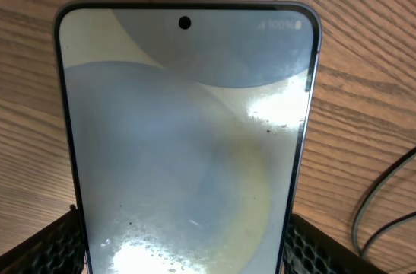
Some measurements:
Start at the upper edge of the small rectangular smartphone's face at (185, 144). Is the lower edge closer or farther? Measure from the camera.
Farther.
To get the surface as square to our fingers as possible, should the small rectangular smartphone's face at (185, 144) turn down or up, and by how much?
Turn it 7° down.
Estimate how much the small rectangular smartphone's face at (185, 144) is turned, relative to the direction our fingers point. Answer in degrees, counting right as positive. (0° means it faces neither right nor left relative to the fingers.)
-1
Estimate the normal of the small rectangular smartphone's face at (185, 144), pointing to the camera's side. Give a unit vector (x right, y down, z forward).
x=0.06, y=0.32, z=-0.95
